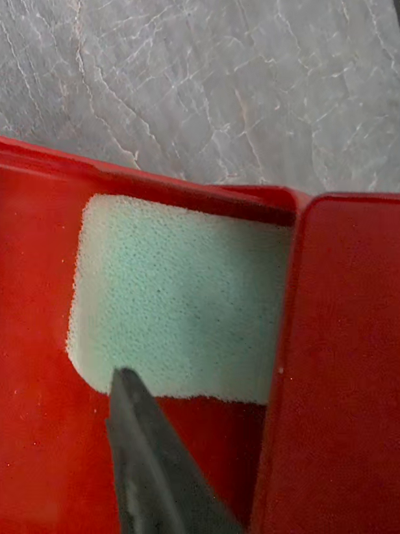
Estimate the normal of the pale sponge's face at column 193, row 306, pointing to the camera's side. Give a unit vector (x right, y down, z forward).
x=0.52, y=0.18, z=-0.84
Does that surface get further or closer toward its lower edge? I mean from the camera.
Further.
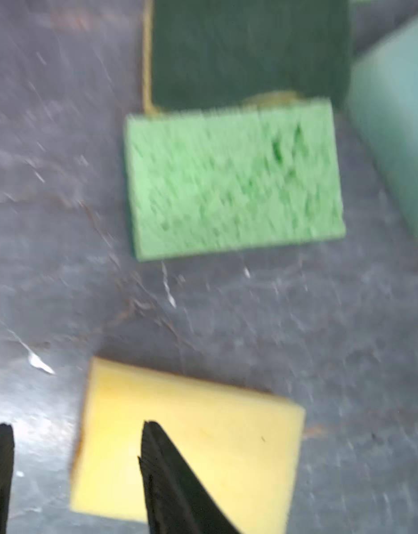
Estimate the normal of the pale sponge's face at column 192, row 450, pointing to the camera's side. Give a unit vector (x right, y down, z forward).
x=0.42, y=-0.01, z=-0.91
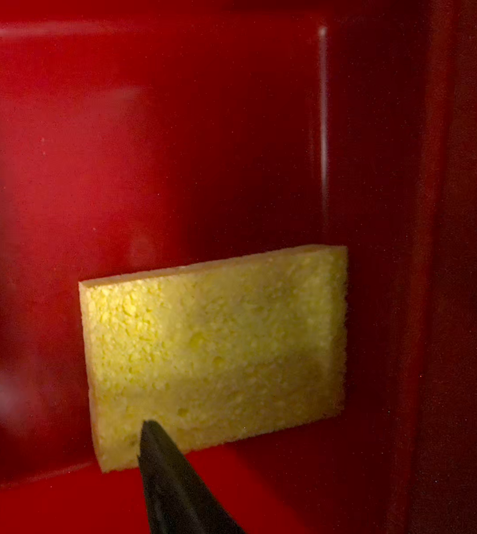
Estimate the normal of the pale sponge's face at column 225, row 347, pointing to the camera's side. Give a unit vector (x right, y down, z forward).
x=0.62, y=0.12, z=-0.78
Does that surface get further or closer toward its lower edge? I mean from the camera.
Further.
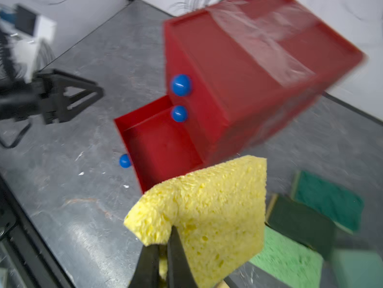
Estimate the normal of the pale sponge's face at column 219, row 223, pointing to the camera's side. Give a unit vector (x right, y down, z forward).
x=0.59, y=0.05, z=-0.80
